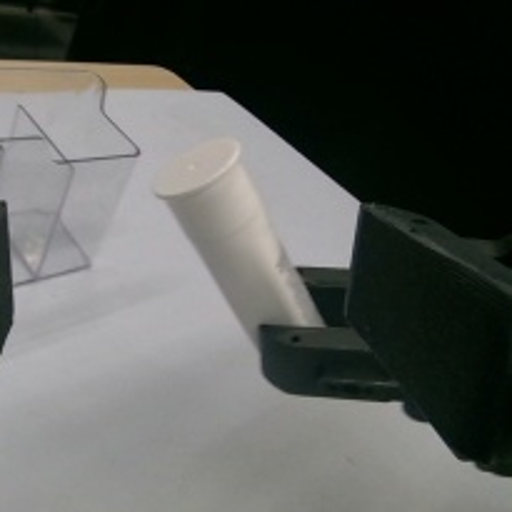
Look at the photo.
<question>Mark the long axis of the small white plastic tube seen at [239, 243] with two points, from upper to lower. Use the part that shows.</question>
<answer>[188, 150] and [292, 340]</answer>
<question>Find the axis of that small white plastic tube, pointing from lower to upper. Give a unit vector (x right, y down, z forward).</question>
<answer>[-0.37, -0.72, -0.59]</answer>
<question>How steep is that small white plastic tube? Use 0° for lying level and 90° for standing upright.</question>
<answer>41°</answer>
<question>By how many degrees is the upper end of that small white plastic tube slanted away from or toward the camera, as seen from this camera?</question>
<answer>toward the camera by 36°</answer>
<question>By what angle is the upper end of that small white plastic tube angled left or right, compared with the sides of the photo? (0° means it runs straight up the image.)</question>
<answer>left by 28°</answer>
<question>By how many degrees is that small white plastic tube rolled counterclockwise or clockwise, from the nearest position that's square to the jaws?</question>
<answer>counterclockwise by 30°</answer>
